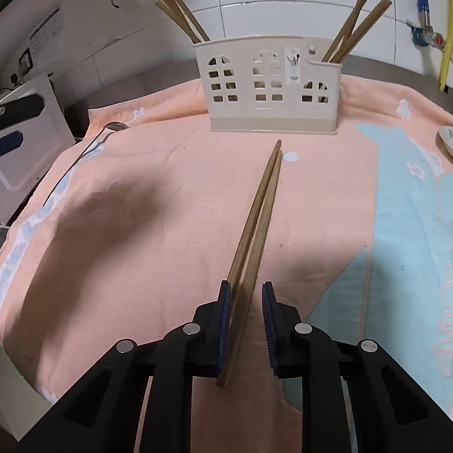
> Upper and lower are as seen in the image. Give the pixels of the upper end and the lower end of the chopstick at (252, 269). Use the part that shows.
(280, 150) and (220, 386)
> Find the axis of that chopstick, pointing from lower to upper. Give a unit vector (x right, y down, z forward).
x=0.28, y=-0.75, z=0.60
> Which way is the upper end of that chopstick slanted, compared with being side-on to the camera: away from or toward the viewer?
Away.
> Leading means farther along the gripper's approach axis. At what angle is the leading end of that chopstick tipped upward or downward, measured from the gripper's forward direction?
Up by 38 deg.
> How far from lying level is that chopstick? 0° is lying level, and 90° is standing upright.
0 deg.
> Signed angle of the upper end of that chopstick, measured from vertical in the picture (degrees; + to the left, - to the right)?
-14
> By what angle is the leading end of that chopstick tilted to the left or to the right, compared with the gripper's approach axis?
Right by 17 deg.
